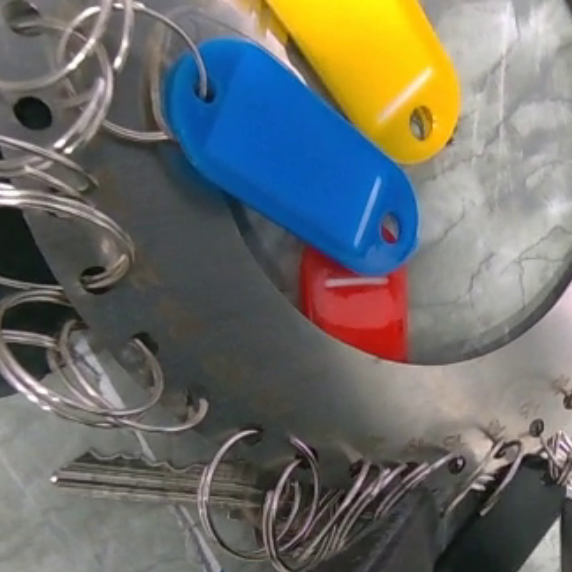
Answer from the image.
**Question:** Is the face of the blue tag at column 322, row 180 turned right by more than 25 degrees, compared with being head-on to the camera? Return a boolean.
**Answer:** true

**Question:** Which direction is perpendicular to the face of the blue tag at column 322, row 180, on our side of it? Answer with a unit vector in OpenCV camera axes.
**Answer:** x=0.57, y=0.00, z=-0.82

